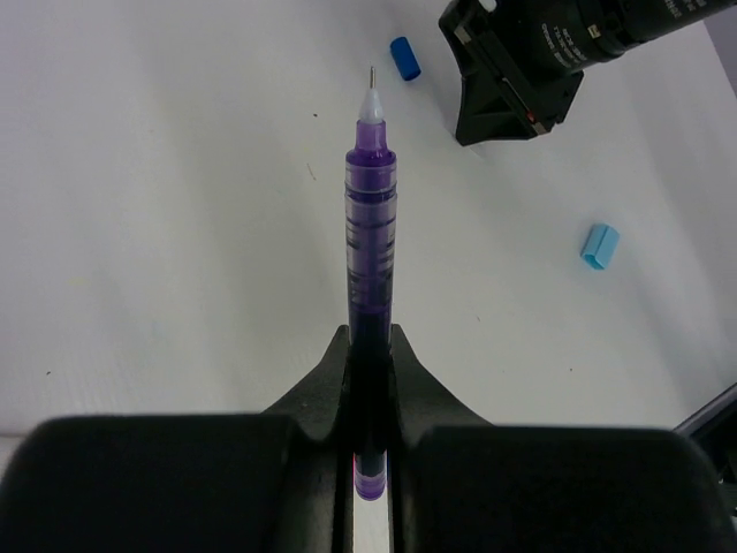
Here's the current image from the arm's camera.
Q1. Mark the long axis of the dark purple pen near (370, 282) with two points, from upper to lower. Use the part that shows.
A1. (371, 67) and (368, 499)

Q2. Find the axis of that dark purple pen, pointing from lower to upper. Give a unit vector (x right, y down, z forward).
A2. (0.00, -0.86, -0.51)

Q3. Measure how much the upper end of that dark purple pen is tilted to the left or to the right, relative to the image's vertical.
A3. 0 degrees

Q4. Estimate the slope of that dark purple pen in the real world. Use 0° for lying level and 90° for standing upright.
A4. 40 degrees

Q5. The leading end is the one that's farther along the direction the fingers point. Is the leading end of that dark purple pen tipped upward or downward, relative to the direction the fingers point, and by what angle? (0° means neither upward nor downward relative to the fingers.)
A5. Upward by 70 degrees

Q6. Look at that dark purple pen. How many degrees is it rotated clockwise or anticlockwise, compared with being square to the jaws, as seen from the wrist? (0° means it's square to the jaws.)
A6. Clockwise by 1 degree

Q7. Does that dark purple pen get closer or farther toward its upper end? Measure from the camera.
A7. Closer

